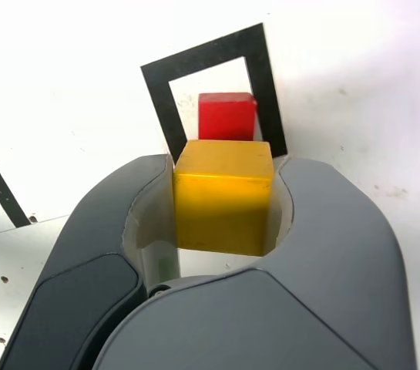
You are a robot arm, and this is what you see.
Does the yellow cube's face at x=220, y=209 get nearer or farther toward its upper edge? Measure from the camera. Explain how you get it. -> Normal (right, down, forward): x=-0.09, y=0.37, z=-0.92
Result: Nearer
